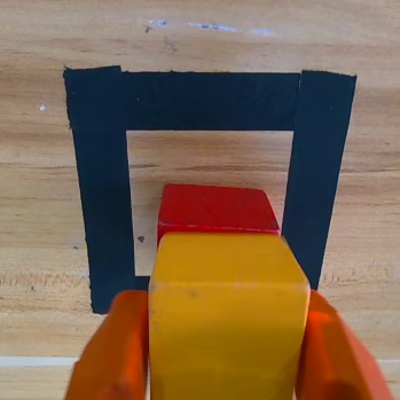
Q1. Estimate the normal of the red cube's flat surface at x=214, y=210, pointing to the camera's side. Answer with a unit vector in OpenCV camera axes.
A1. [0.07, -0.95, -0.31]

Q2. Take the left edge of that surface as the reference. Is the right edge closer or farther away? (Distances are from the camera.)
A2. farther away

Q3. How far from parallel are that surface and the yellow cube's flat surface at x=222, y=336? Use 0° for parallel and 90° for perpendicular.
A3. 86 degrees

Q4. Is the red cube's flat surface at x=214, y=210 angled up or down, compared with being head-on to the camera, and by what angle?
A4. 71 degrees up

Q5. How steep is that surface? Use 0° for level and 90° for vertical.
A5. 87 degrees

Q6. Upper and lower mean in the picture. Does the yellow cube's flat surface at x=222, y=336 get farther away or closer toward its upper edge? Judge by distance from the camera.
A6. closer

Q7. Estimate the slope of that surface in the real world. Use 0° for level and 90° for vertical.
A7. 7 degrees

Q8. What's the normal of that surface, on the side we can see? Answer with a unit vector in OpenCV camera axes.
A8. [0.05, 0.25, -0.97]

